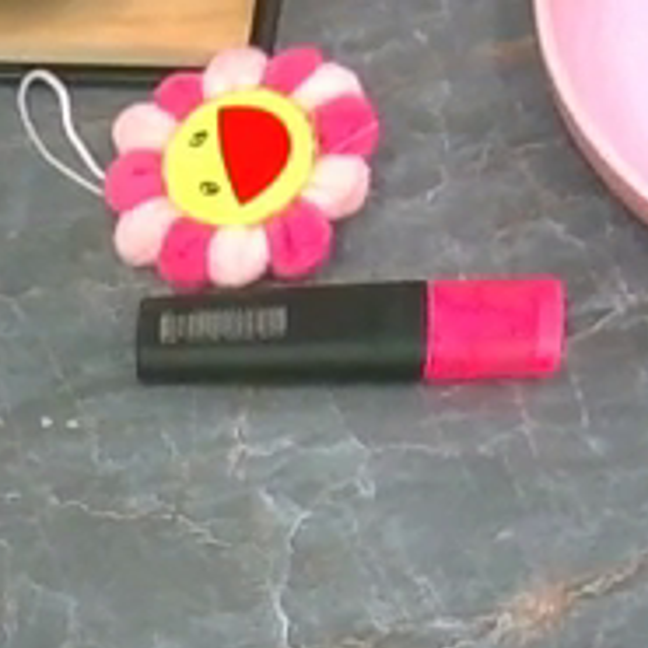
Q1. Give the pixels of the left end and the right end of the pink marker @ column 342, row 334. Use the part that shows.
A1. column 137, row 342 and column 566, row 325

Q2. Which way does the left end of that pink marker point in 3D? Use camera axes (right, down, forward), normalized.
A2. x=-1.00, y=-0.01, z=-0.07

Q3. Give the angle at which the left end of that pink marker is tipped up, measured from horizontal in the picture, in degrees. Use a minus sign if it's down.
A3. -2

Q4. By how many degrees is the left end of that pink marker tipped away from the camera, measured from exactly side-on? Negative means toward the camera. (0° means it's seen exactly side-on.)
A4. -5

